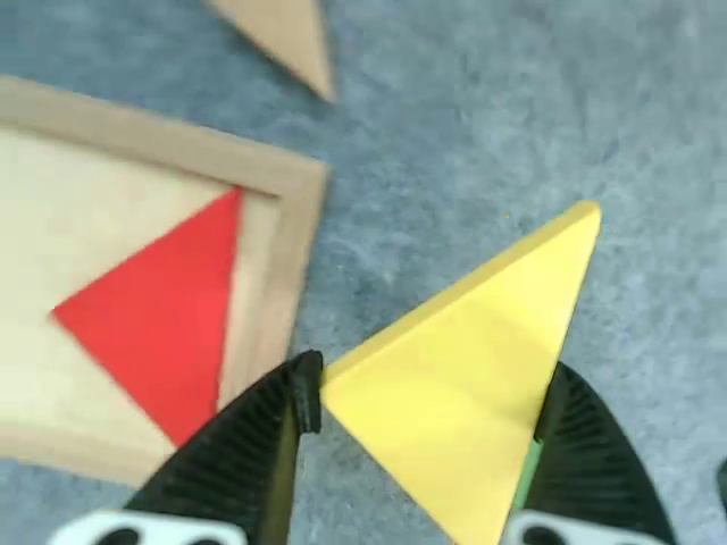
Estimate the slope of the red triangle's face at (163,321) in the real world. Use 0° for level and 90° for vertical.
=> 0 deg
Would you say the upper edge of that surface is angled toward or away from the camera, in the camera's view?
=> Toward
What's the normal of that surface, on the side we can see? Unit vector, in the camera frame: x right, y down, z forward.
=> [-0.05, 0.35, -0.94]
